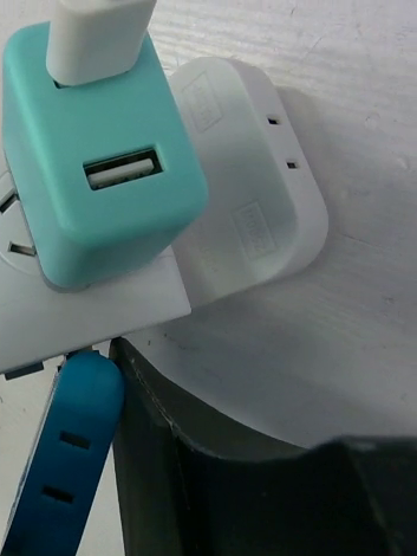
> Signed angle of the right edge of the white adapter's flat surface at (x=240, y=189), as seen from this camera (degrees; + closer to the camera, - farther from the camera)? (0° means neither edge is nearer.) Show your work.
Normal (right, down, forward): x=-0.48, y=0.16, z=-0.86
Result: 25
